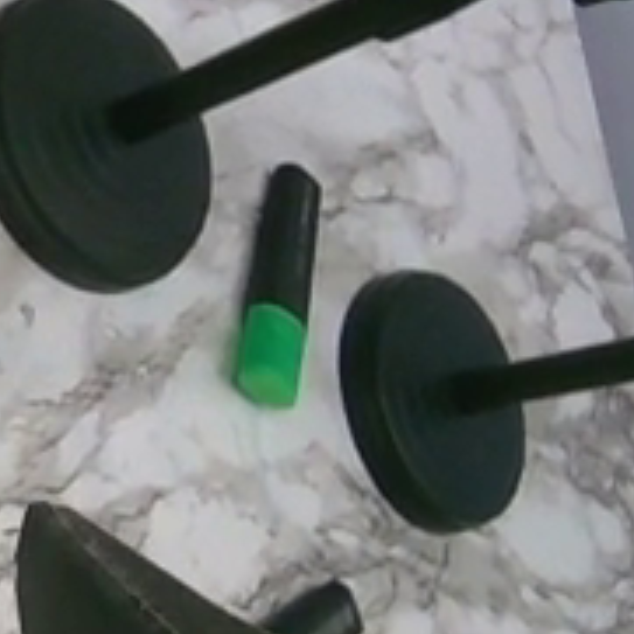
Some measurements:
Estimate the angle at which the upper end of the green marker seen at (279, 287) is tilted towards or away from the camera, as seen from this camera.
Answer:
35° away from the camera
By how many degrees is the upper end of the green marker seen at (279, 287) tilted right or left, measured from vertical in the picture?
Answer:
8° right
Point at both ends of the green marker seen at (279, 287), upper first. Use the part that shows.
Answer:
(296, 166) and (262, 406)
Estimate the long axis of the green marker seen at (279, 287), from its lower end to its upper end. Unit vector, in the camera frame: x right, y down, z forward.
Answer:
[0.09, -0.83, 0.55]
